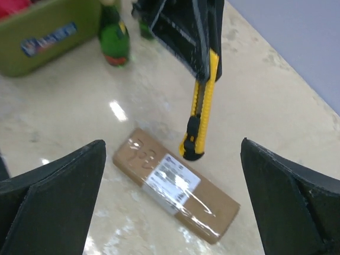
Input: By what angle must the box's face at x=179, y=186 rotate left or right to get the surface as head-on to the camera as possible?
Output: Turn it 7° left.
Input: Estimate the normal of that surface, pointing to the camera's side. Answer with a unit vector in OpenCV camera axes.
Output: (0.08, -0.35, -0.94)
